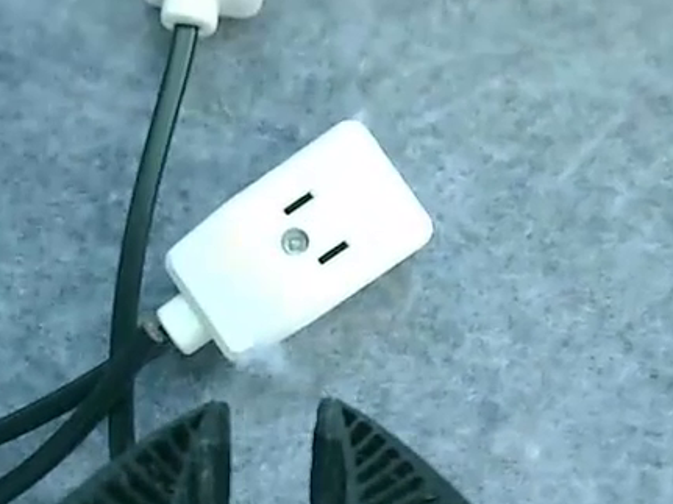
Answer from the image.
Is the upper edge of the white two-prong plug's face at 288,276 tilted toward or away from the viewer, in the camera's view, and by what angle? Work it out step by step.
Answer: Normal (right, down, forward): [0.07, -0.11, -0.99]
Result: away from the viewer by 5 degrees
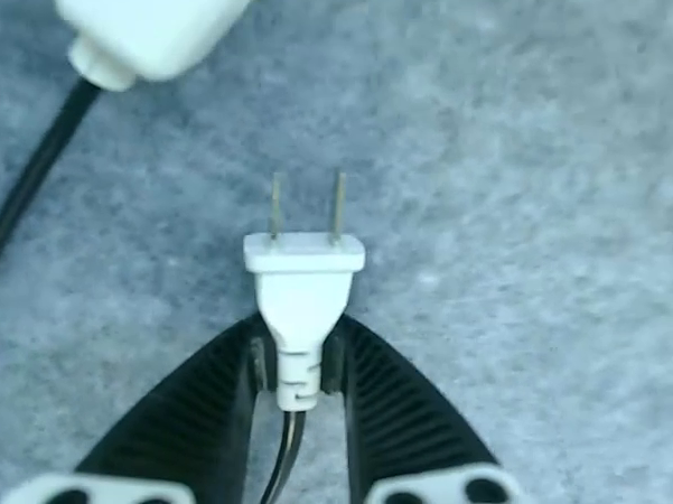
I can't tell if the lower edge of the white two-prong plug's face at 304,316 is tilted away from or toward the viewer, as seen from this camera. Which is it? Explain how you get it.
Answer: Normal (right, down, forward): [0.06, 0.38, -0.92]
Result: away from the viewer
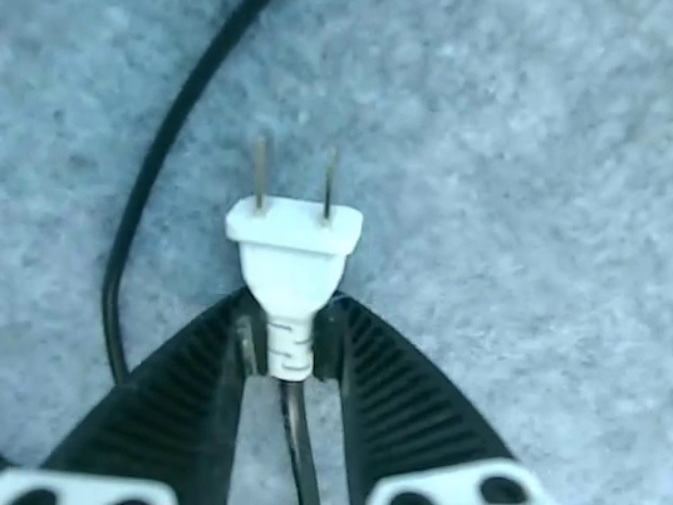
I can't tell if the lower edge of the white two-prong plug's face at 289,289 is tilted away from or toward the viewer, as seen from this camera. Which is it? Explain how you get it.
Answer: Normal (right, down, forward): [-0.07, 0.54, -0.84]
Result: away from the viewer
